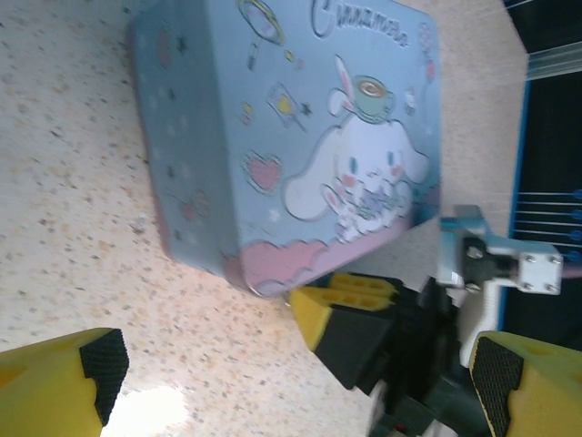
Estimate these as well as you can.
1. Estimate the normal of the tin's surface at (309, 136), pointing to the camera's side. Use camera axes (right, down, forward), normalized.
[0.69, 0.07, -0.72]
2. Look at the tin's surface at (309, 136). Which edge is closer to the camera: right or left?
the left edge
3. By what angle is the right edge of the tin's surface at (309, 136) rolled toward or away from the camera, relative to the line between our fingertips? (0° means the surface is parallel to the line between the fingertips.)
45° away from the camera
